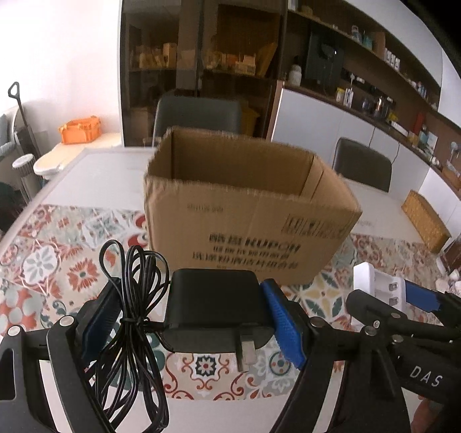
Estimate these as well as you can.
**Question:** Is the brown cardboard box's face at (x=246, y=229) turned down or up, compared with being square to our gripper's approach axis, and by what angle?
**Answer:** down by 30°

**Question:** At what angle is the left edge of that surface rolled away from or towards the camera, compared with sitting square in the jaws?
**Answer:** away from the camera by 6°

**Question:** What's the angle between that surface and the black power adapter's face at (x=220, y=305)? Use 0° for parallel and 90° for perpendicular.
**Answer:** 78°

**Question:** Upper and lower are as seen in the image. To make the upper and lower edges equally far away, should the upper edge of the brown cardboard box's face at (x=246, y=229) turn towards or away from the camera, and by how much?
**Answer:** turn it away from the camera by 46°

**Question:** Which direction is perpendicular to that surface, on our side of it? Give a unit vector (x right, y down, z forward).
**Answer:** x=0.04, y=0.67, z=-0.74

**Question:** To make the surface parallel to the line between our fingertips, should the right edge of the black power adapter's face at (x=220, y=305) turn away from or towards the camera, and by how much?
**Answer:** turn it away from the camera by 1°

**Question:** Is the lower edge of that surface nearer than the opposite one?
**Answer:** yes

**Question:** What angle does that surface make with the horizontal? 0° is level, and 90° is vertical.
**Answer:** 12°

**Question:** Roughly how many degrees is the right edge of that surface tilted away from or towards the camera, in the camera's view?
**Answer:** away from the camera by 7°

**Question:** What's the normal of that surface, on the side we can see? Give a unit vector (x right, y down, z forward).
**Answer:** x=0.10, y=-0.86, z=-0.49

